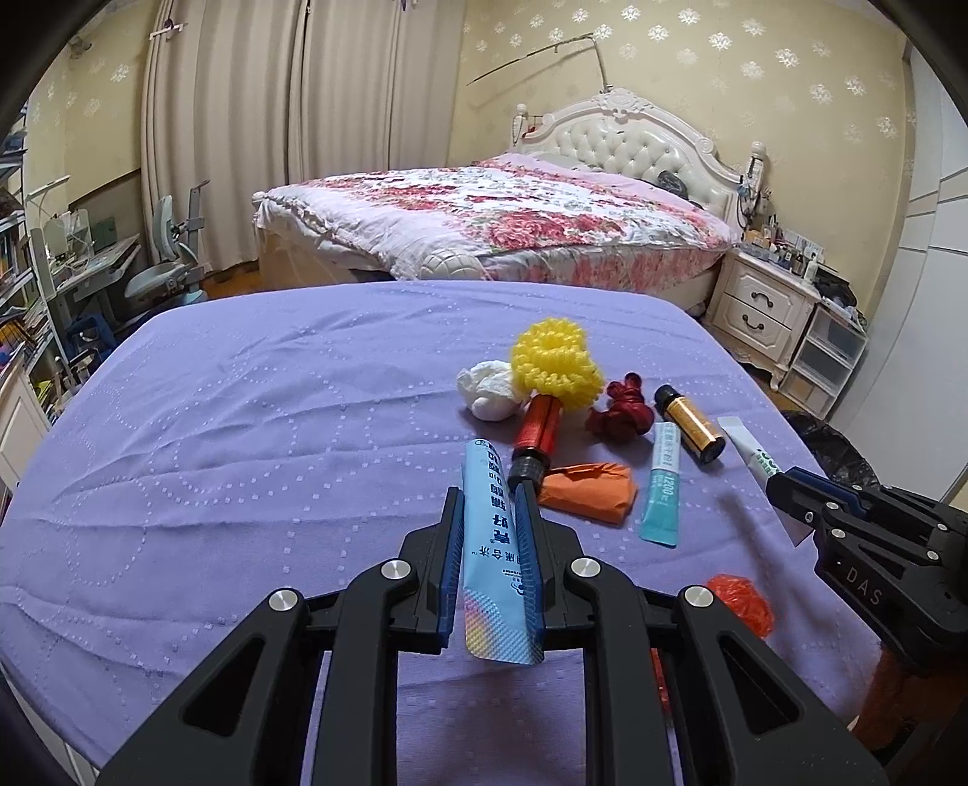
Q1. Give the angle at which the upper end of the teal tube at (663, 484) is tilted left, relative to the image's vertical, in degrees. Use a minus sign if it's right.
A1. -4

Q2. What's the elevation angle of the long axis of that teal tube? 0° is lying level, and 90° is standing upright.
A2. 7°.

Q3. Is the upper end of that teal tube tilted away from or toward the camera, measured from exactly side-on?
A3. Away.

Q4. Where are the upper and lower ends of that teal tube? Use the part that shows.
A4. (666, 422) and (657, 546)

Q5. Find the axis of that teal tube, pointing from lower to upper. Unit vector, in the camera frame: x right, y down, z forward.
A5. x=0.35, y=-0.65, z=0.67

